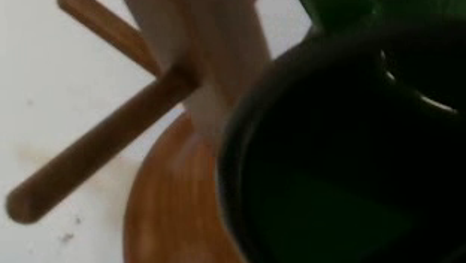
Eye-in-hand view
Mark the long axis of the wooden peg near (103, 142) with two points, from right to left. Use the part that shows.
(188, 73) and (11, 217)

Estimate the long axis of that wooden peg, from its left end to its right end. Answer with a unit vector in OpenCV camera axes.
(0.55, -0.54, 0.64)

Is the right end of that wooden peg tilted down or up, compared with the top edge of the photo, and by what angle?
39° up.

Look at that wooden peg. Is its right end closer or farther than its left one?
Farther.

